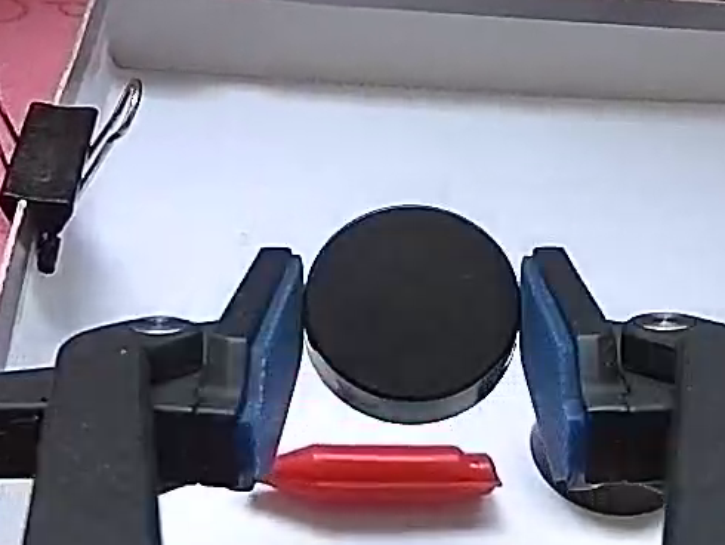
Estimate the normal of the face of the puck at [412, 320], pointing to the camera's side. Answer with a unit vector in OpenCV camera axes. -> [-0.11, -0.29, -0.95]
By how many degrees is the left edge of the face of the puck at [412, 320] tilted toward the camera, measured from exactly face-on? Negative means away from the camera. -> -4
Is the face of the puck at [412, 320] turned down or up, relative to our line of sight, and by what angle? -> Up by 14°.
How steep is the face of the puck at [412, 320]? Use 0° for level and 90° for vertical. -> 33°.
